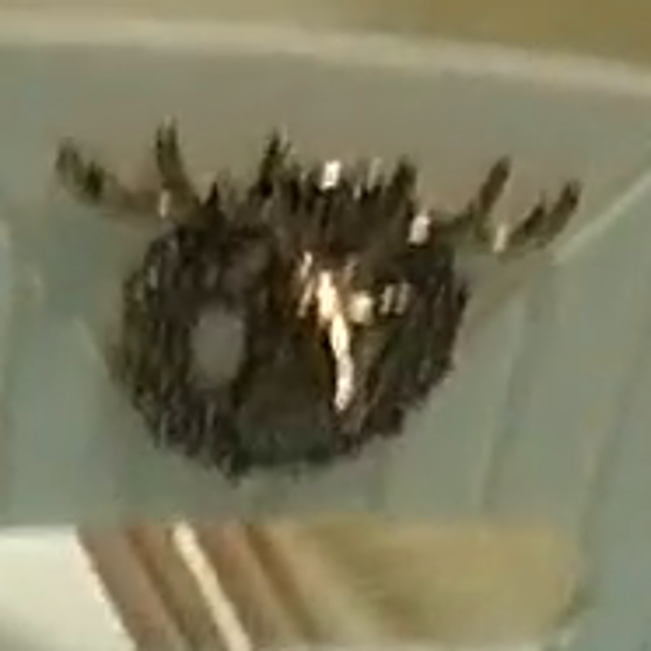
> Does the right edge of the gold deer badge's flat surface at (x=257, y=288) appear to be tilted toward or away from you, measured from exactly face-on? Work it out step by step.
Normal (right, down, forward): [0.39, 0.41, -0.82]
Result: away
